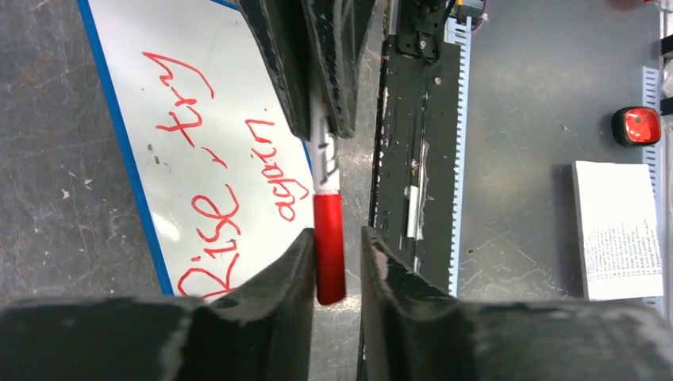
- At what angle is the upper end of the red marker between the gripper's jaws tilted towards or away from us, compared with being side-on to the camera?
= towards by 4 degrees
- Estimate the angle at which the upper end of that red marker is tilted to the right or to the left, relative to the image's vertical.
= left by 4 degrees
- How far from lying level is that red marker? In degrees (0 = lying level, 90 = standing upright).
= 8 degrees
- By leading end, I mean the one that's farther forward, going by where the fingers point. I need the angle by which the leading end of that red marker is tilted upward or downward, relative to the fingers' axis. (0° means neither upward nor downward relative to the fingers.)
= up by 44 degrees
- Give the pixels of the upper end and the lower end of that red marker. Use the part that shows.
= (316,71) and (334,304)
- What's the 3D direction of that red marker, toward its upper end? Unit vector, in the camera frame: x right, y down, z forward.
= [-0.07, -0.99, -0.08]
